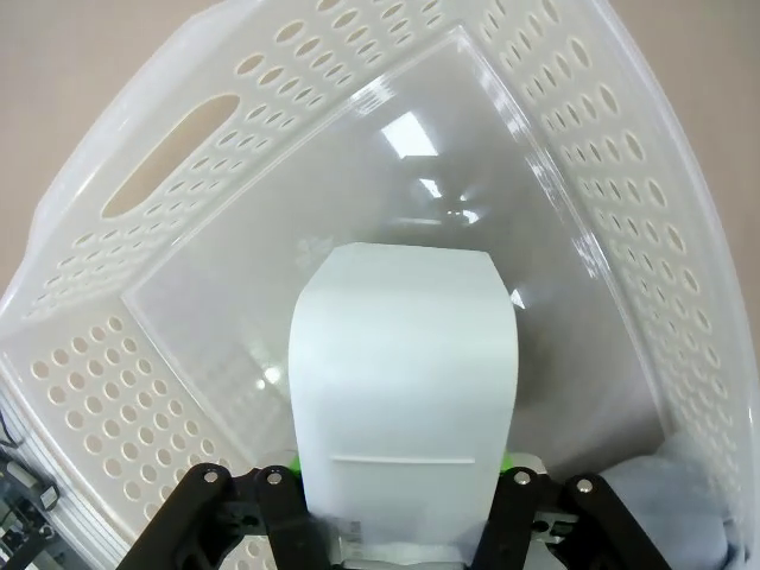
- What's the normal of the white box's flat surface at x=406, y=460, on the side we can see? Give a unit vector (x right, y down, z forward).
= [-0.04, 0.31, -0.95]
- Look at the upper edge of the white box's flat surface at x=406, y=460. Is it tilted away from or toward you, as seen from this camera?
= Toward
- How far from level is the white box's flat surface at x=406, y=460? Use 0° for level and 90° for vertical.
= 12°
